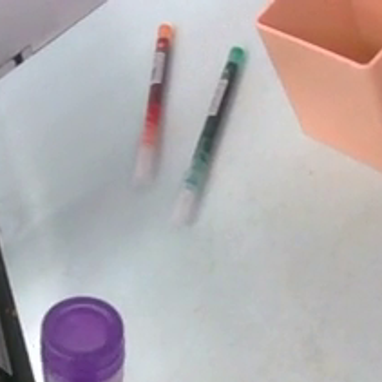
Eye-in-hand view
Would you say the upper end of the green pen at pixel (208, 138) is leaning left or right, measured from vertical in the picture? right
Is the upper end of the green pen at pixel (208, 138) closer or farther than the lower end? farther
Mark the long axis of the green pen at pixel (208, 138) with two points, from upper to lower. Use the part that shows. (238, 46) and (181, 222)
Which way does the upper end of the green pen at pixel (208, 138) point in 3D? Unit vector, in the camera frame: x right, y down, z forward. (0.26, -0.82, 0.51)
